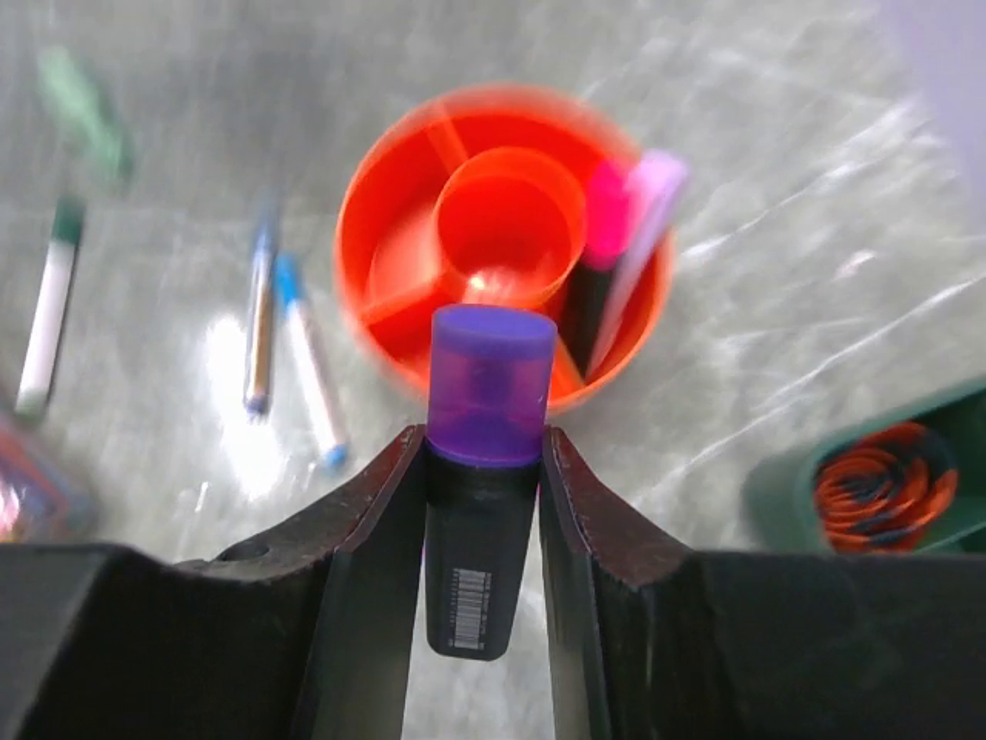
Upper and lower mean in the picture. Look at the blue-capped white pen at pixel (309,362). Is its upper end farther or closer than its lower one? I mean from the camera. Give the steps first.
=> Ends: upper (280,254); lower (338,467)
Axis, lower to upper (right, down, forward): [-0.29, -0.95, 0.12]
Result: farther
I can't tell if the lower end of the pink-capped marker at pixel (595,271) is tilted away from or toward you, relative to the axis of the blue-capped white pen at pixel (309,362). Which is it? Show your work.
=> Ends: lower (572,373); upper (620,164)
Axis, upper to lower (right, down, forward): [-0.15, 0.88, 0.45]
Other ends: lower (338,467); upper (280,254)
Other axis, upper to lower: [0.29, 0.95, -0.12]
Result: away
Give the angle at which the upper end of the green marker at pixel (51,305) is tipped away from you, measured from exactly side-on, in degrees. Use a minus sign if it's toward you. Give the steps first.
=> Ends: upper (73,197); lower (29,415)
Axis, lower to upper (right, down, forward): [0.03, -0.98, 0.21]
Result: 14
